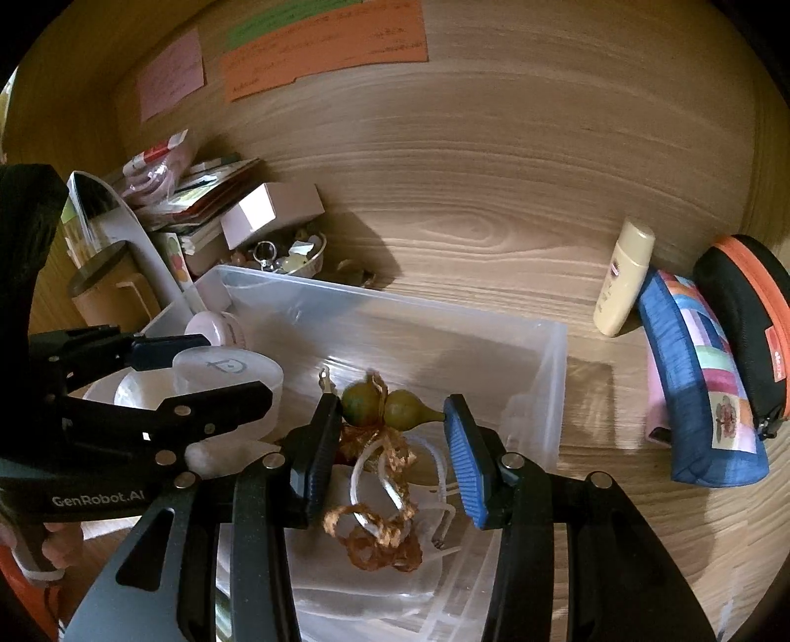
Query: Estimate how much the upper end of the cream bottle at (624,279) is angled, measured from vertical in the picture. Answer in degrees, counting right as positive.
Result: 19
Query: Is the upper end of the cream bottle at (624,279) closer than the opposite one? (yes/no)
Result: Yes.
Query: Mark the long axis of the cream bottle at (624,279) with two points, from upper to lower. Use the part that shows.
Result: (640,223) and (603,334)
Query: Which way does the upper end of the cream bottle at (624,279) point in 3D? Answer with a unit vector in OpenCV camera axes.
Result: x=-0.10, y=-0.75, z=-0.65
